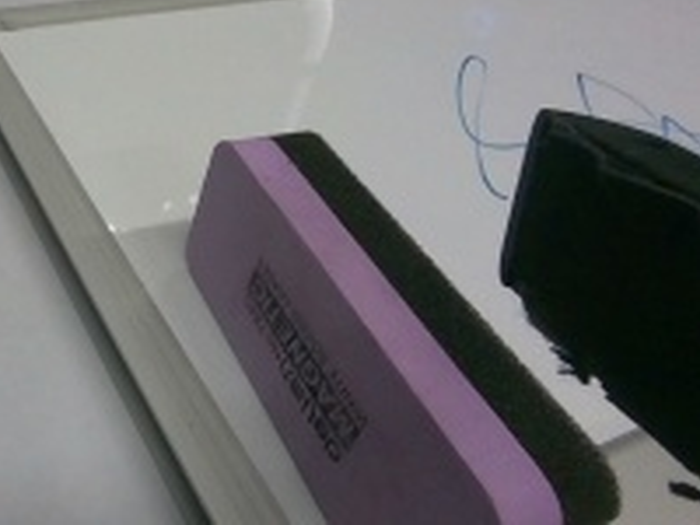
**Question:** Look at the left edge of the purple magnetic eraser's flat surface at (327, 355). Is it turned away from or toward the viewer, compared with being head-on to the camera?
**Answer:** away

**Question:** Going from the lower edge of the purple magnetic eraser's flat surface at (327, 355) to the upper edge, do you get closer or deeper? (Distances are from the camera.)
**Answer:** closer

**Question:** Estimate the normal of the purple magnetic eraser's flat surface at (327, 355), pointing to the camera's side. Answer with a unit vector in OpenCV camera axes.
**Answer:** [-0.77, 0.10, -0.63]

